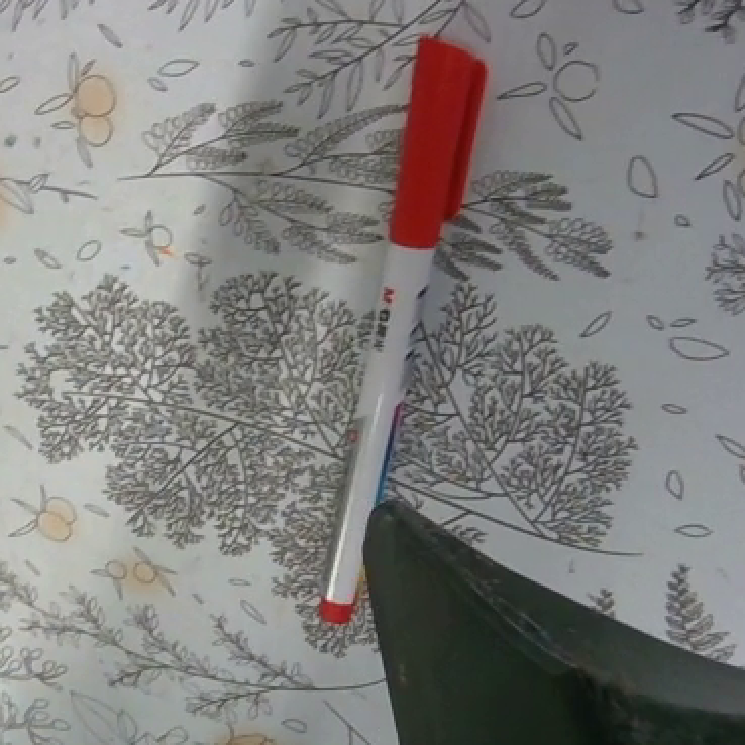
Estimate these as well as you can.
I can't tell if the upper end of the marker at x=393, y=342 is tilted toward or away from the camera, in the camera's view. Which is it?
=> Toward the camera
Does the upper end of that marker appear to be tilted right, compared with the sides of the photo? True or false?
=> True
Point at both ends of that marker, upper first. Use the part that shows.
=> x=459, y=40 and x=331, y=622
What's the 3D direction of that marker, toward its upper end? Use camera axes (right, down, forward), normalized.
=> x=0.19, y=-0.93, z=-0.32
